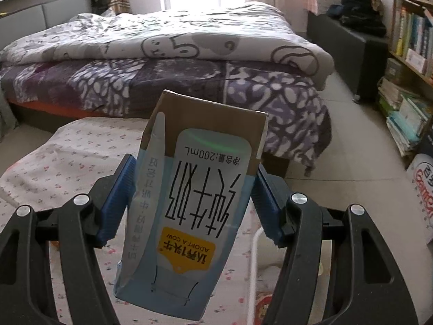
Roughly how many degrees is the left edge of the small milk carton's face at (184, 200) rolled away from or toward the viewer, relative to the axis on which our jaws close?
8 degrees away

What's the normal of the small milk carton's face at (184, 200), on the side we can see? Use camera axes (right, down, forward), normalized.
[-0.01, -0.02, -1.00]

